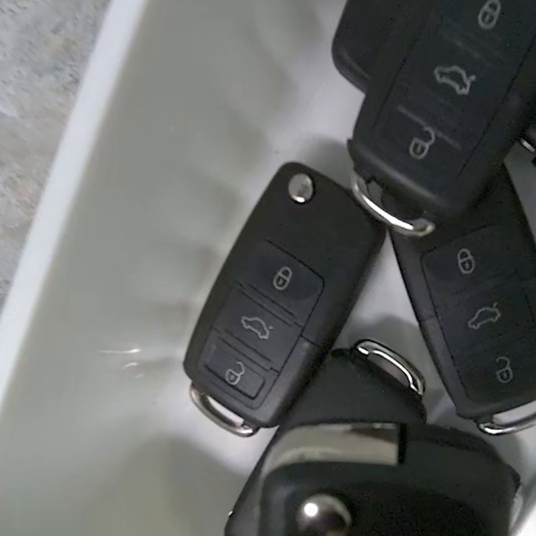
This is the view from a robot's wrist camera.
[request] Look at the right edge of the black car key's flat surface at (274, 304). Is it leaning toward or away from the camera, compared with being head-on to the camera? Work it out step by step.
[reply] Normal (right, down, forward): x=-0.31, y=-0.07, z=-0.95
Result: Toward.
